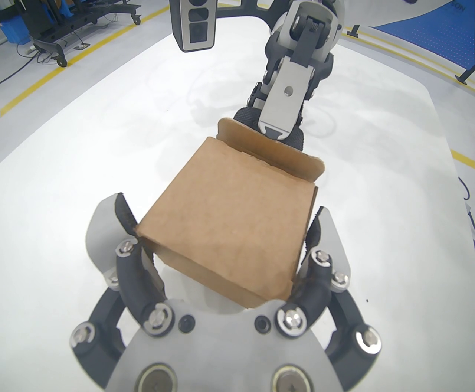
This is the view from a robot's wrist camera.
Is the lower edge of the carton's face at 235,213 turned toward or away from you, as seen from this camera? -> Toward.
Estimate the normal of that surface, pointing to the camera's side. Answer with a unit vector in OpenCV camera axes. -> [0.20, -0.47, -0.86]
